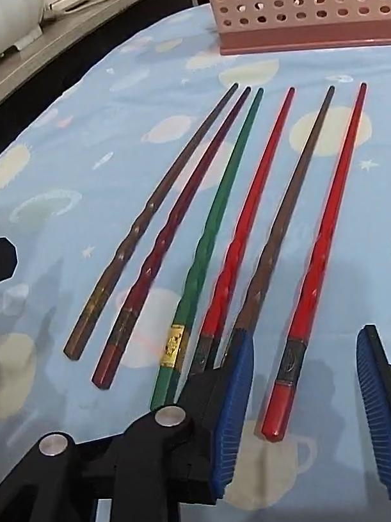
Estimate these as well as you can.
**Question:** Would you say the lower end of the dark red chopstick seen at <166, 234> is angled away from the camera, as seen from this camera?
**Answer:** No

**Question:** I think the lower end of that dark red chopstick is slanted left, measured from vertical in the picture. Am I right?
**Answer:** Yes

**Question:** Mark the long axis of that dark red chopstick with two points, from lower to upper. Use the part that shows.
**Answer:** <98, 387> and <249, 87>

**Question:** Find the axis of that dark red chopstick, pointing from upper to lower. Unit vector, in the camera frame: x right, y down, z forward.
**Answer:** x=-0.35, y=0.80, z=-0.49

